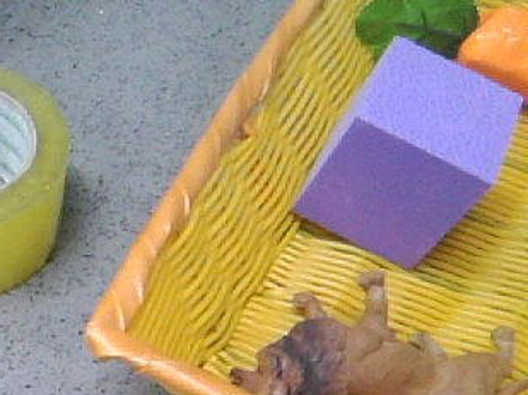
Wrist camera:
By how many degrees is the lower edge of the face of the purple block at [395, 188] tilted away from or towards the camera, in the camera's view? 37 deg away from the camera
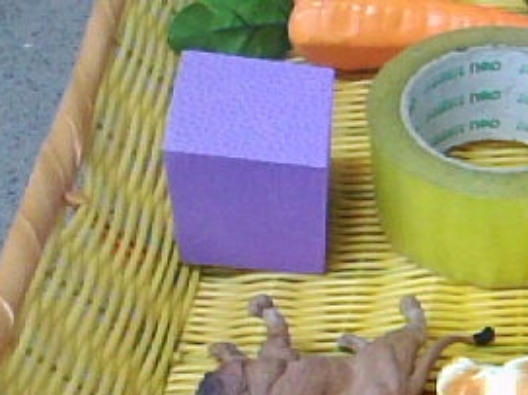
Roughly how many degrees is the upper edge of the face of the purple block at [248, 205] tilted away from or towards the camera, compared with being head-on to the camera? 42 deg towards the camera
